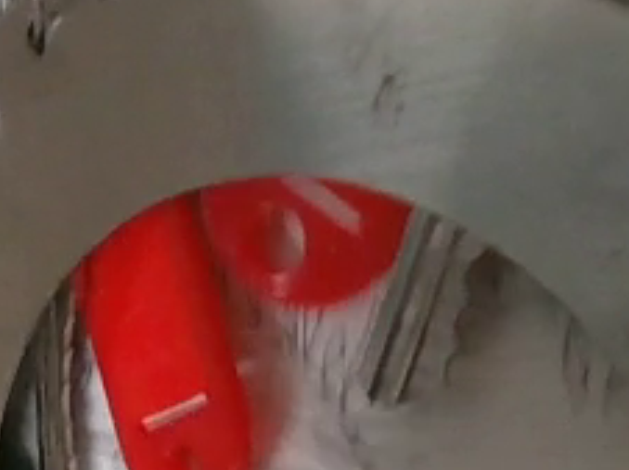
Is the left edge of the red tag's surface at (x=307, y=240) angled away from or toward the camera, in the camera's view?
away

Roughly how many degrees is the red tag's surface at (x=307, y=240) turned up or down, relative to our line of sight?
21 degrees down

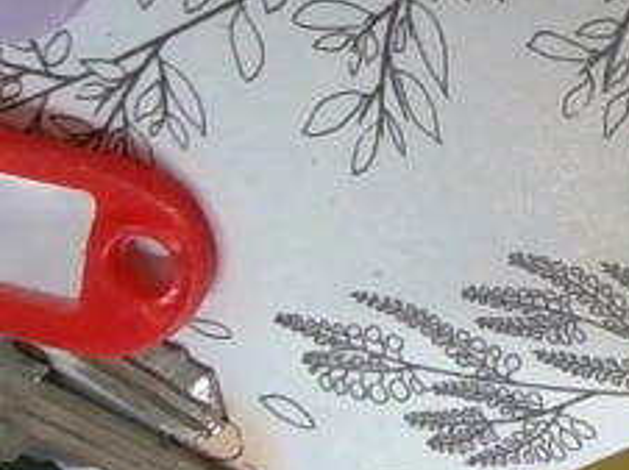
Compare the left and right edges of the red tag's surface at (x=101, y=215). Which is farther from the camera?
left

